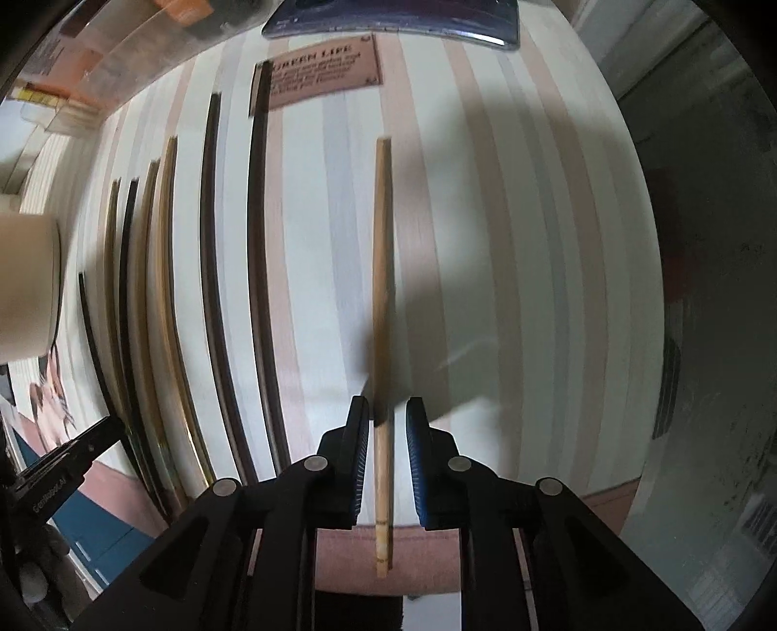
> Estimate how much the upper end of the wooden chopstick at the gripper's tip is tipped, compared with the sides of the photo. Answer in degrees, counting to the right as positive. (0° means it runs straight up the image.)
0
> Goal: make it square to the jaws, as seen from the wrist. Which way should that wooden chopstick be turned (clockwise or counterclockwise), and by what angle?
0 degrees.
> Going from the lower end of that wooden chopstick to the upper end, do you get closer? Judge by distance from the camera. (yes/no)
Yes.
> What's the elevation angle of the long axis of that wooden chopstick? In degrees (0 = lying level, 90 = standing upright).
1 degree.
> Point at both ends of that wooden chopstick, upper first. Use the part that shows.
column 382, row 138 and column 384, row 577
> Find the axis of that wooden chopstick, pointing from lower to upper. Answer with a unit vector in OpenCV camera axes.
x=0.00, y=-0.99, z=-0.12
